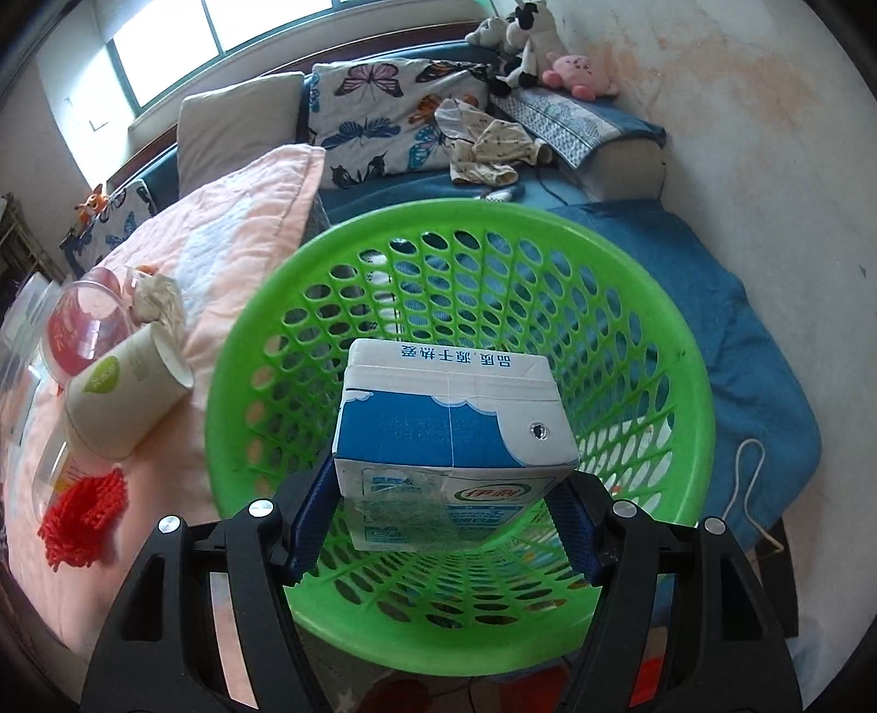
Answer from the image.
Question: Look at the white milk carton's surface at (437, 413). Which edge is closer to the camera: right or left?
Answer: Left.

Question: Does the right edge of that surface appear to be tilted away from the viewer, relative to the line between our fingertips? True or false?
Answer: True.

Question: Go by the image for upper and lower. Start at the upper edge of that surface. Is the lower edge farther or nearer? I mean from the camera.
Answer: Nearer.

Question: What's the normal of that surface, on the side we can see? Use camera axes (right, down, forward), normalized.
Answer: [0.15, -0.62, -0.77]

